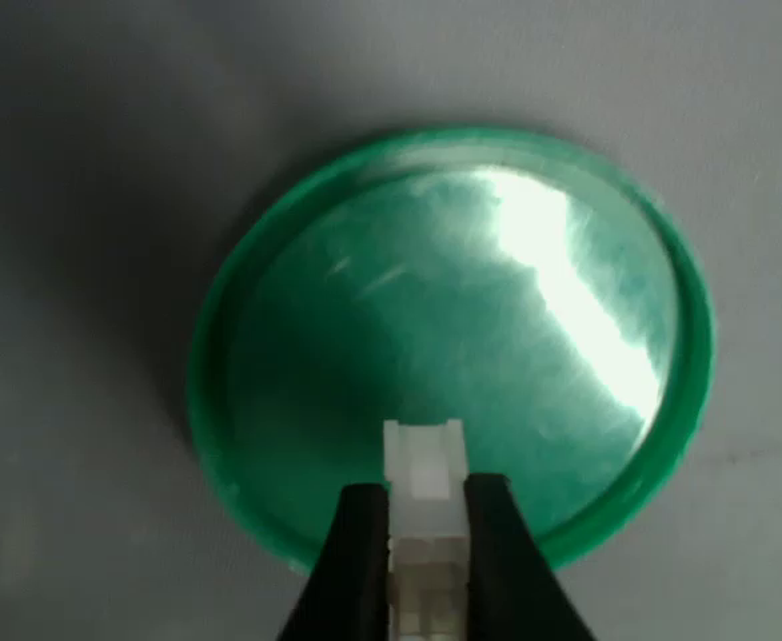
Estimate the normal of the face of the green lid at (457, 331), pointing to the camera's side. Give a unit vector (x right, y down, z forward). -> [0.07, 0.43, -0.90]
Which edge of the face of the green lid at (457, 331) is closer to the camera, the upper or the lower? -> The upper edge
